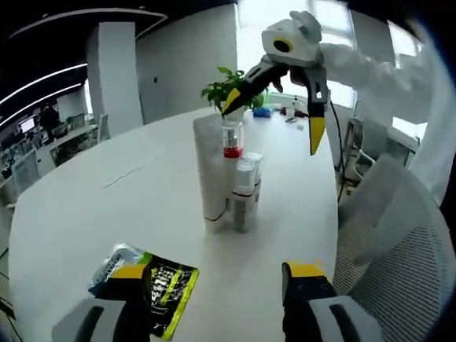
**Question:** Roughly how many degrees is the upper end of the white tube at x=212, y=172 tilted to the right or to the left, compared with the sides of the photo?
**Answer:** to the left by 3 degrees

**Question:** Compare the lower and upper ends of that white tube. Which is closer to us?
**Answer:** the upper end

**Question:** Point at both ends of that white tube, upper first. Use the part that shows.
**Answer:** x=209, y=114 and x=215, y=231

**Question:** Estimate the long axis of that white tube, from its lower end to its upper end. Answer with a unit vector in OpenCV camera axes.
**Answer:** x=0.00, y=-0.89, z=-0.46

